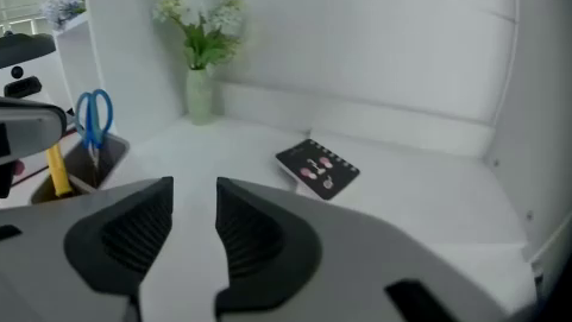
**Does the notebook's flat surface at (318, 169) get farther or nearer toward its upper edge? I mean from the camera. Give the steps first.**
Normal (right, down, forward): (0.14, -0.73, -0.67)
Result: Farther

